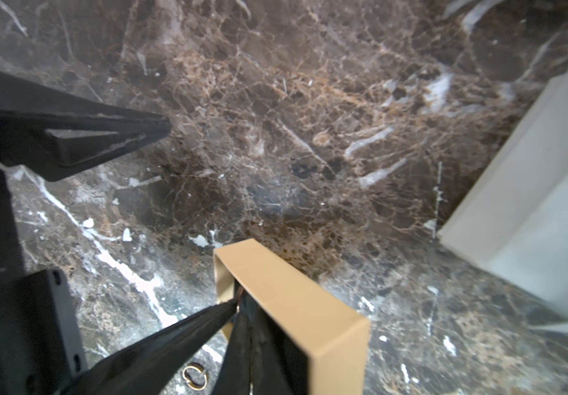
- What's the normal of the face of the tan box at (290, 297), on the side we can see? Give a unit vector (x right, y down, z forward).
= [-0.02, -0.98, -0.20]
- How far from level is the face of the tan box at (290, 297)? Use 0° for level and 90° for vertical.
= 87 deg.
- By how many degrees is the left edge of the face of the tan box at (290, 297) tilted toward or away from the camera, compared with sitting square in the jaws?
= 3 deg away from the camera.
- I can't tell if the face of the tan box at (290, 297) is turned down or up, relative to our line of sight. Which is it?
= Up.
